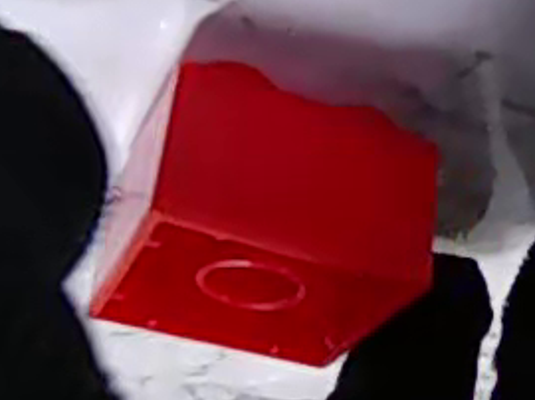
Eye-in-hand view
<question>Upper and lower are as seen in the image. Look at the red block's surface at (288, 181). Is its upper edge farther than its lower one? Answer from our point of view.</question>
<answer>yep</answer>
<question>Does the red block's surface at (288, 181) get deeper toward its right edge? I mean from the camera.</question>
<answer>yep</answer>
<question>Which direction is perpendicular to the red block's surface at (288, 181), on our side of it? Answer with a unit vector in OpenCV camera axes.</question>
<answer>[0.36, -0.41, -0.84]</answer>
